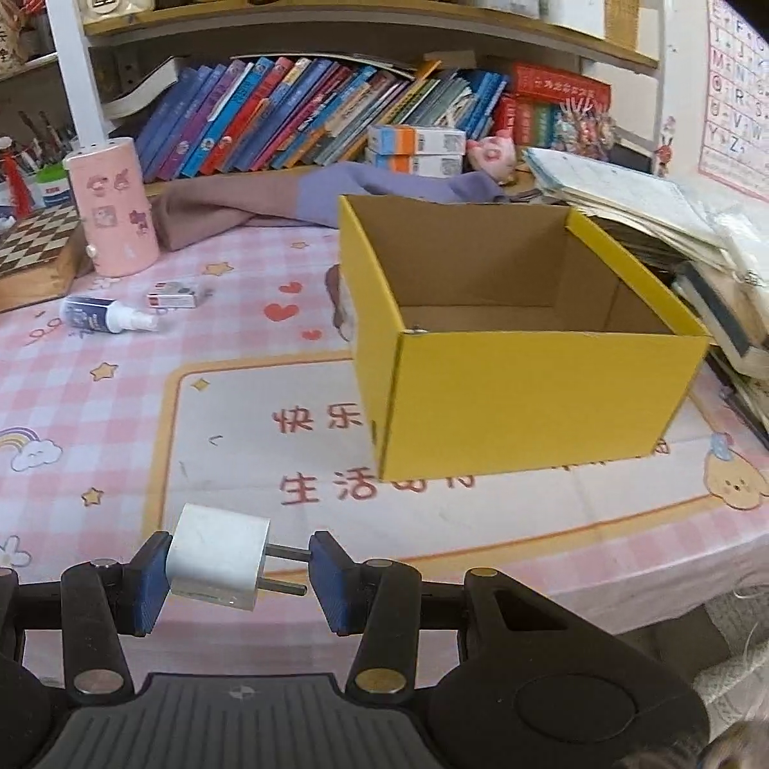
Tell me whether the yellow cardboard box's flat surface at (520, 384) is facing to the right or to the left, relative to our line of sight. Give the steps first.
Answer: Normal (right, down, forward): x=0.18, y=0.67, z=-0.72
Result: To the right
